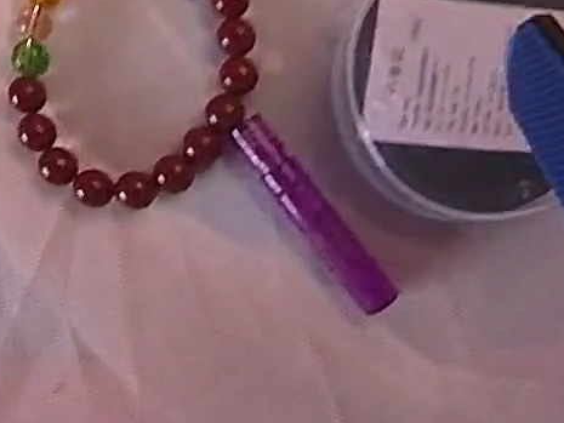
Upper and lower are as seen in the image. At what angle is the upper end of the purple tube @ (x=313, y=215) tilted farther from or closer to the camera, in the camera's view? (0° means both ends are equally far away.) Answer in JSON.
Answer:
{"direction": "closer", "degrees": 7}
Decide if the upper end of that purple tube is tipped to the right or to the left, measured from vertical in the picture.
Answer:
Left.
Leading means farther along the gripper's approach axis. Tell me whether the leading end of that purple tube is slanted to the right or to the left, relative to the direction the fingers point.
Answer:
Left.
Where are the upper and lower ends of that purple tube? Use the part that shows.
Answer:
(x=242, y=121) and (x=385, y=307)
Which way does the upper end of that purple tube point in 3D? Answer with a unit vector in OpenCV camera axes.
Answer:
x=-0.58, y=-0.81, z=-0.08
